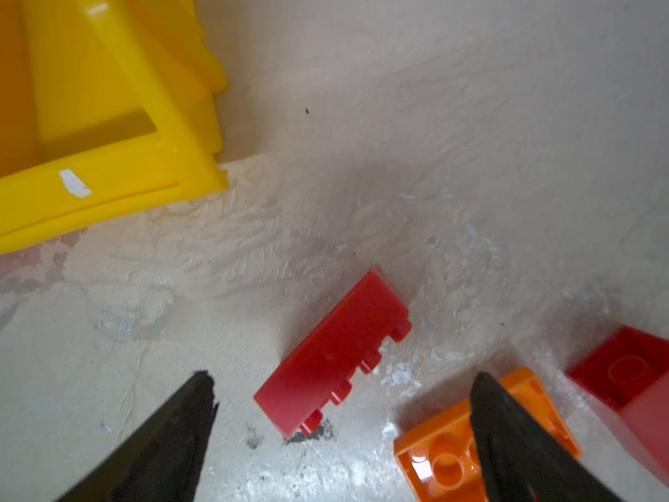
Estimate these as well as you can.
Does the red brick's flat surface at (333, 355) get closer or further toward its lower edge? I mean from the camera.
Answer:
further
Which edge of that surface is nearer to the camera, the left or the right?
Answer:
right
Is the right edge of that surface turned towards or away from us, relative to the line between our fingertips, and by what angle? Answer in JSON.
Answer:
{"direction": "towards", "degrees": 7}
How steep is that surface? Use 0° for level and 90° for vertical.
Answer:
3 degrees
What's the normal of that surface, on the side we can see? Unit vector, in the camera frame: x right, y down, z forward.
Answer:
[-0.13, 0.07, -0.99]
